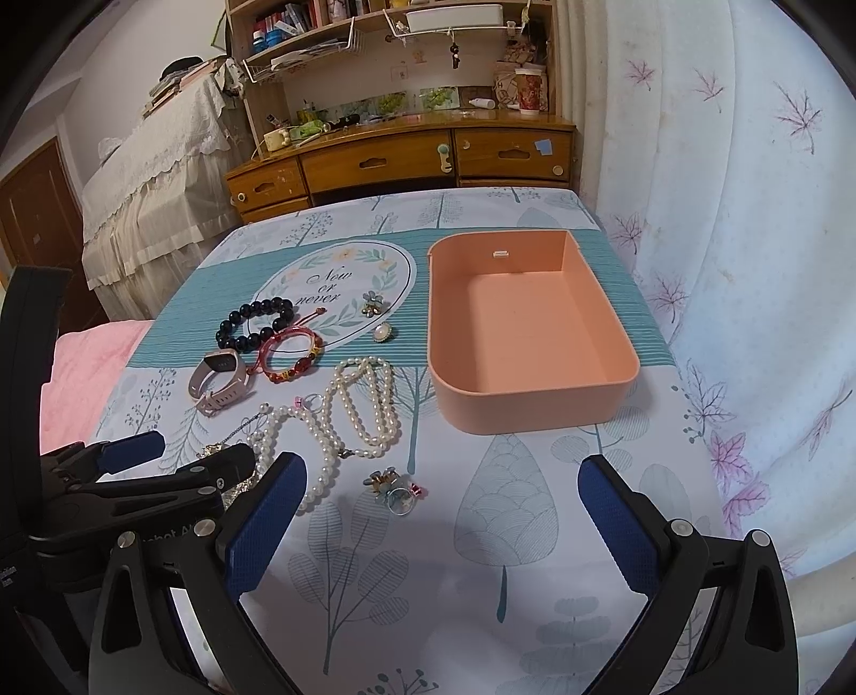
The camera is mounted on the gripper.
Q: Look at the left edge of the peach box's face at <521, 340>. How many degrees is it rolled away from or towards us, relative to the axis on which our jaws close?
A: away from us by 6 degrees
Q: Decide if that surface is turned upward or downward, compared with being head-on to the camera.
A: upward
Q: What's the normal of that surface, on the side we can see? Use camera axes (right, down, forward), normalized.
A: [-0.13, -0.68, -0.72]
